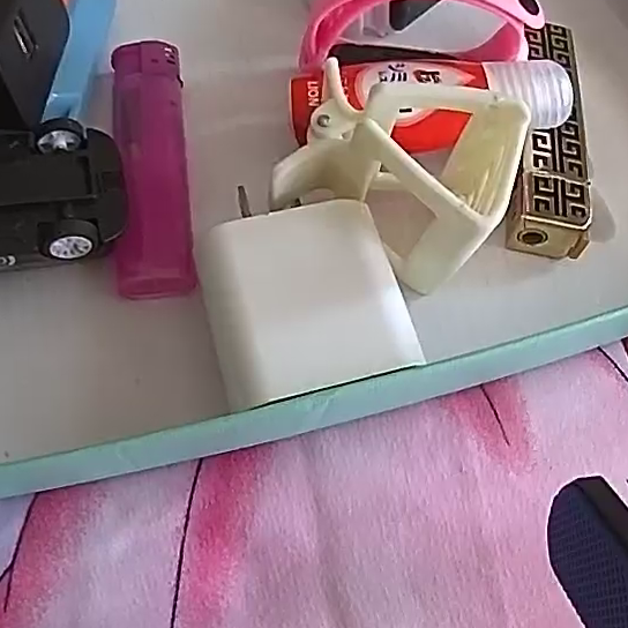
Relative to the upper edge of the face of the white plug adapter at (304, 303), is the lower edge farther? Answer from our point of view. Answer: no
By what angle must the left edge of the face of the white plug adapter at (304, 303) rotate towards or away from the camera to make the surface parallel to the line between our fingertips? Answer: turn it 1° away from the camera
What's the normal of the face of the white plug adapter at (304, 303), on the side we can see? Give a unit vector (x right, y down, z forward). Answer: [0.10, -0.40, -0.91]
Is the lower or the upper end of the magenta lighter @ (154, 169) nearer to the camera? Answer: the lower end
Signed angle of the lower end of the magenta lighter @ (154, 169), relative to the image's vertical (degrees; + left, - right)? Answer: -2
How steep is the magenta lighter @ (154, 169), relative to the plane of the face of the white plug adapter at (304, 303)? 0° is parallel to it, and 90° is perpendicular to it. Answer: 0°
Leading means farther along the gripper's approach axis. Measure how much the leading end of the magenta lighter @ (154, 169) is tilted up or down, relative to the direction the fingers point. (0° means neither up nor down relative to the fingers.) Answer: 49° up
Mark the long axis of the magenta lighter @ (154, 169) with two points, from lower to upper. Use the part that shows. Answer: (159, 298) and (152, 40)
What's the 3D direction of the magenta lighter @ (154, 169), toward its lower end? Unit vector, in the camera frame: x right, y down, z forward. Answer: [0.13, 0.92, -0.38]
